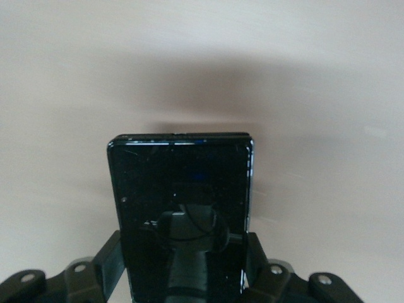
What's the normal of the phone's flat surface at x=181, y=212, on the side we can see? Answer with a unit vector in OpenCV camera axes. [-0.04, 0.31, -0.95]
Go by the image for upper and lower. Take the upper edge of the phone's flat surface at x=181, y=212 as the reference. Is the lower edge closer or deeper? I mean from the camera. deeper
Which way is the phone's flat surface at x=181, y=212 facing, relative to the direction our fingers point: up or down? down
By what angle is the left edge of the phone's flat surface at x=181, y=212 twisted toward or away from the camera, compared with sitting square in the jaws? 3° away
